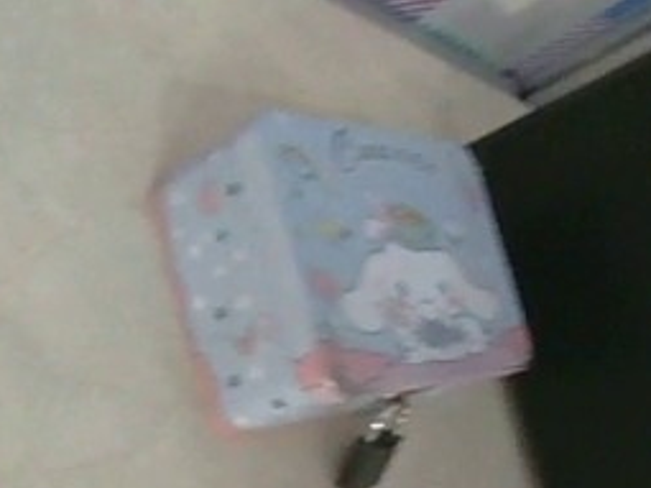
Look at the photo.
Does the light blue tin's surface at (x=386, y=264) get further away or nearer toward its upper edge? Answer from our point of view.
Further away.
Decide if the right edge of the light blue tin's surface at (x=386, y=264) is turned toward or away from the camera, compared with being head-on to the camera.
Away from the camera.
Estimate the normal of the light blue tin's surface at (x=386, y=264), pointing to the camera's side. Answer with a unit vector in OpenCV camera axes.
(0.72, -0.35, -0.60)
